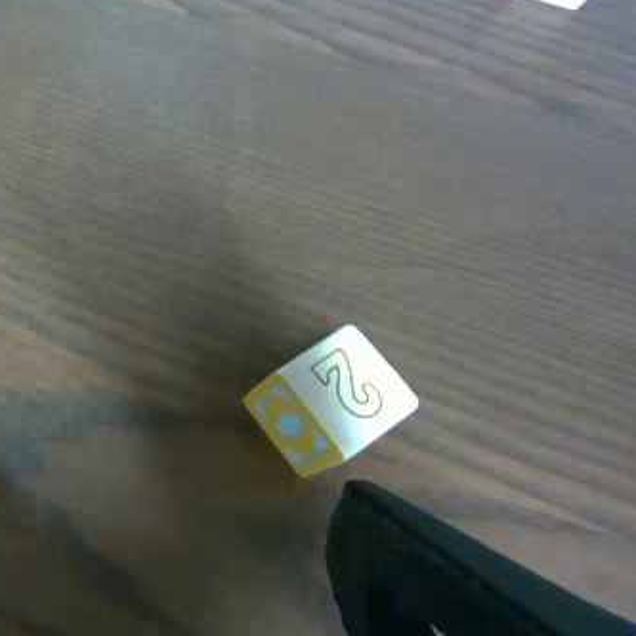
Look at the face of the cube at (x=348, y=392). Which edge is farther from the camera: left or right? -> the right edge
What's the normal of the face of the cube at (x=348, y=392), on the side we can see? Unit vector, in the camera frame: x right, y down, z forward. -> [0.37, -0.37, -0.85]
